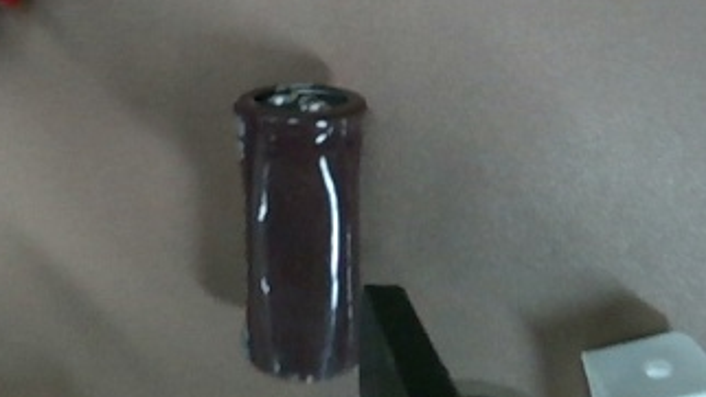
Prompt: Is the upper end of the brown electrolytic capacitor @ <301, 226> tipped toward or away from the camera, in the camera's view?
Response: Toward

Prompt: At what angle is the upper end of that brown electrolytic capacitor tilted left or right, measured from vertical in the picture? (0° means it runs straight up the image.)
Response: Left by 2 degrees

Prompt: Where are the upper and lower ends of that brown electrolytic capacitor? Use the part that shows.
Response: <295, 85> and <306, 378>

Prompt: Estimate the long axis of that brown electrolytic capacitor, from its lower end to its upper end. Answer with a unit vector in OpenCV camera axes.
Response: [-0.01, -0.95, -0.32]

